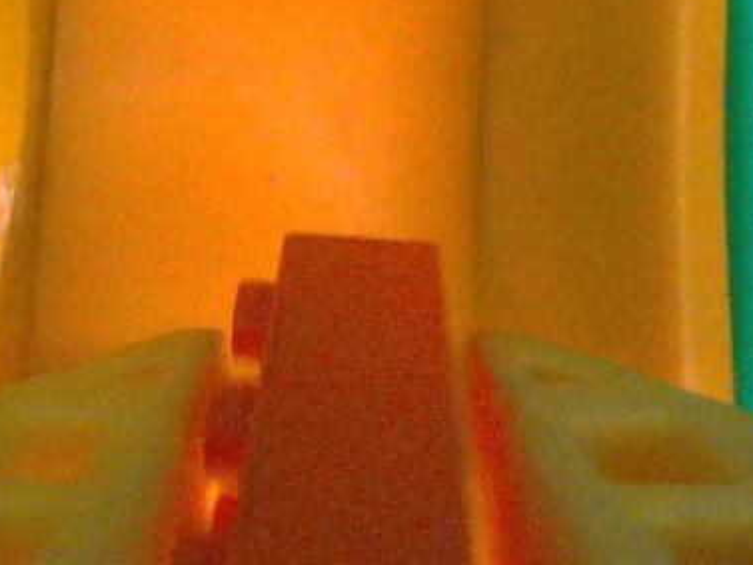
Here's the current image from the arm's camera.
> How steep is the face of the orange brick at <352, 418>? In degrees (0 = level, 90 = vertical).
61°
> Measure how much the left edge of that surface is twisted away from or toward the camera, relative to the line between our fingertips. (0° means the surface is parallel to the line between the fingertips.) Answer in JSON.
{"direction": "toward", "degrees": 1}
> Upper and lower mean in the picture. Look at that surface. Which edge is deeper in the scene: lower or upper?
the upper edge
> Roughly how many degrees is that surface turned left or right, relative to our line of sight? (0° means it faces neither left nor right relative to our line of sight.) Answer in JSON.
{"direction": "right", "degrees": 2}
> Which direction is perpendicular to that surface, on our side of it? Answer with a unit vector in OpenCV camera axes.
x=0.04, y=-0.78, z=-0.63
